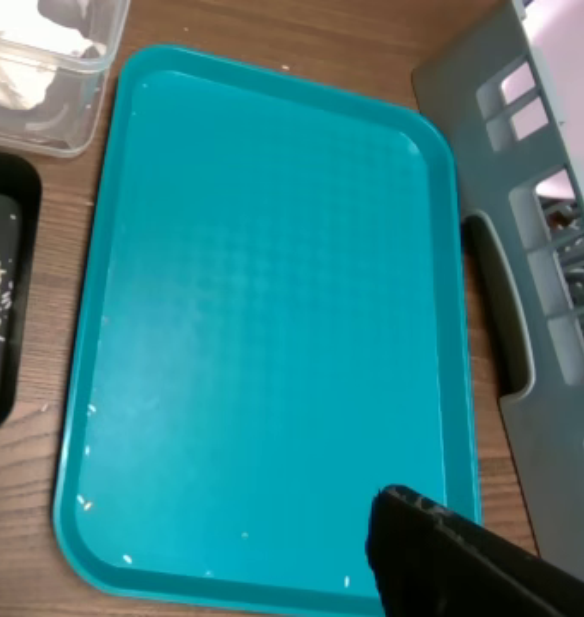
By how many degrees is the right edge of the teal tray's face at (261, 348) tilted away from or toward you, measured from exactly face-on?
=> 28° away
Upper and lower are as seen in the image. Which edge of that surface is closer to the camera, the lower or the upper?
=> lower
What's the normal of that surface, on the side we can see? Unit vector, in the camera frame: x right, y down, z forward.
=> x=0.49, y=-0.29, z=-0.82
